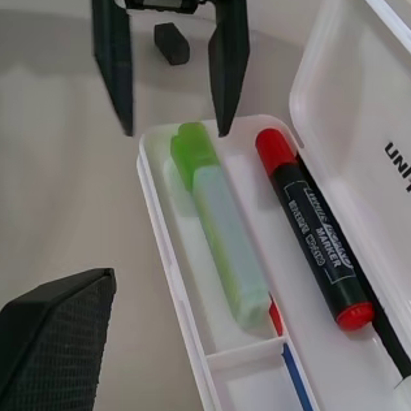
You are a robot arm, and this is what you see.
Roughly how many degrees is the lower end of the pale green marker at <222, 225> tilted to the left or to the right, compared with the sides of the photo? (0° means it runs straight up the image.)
Right by 21°.
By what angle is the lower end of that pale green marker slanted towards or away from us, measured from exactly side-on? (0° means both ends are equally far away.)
Towards by 29°.
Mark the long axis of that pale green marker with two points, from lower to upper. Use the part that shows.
<260, 324> and <183, 125>
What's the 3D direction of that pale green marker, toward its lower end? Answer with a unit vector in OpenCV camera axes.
(0.30, 0.81, -0.51)
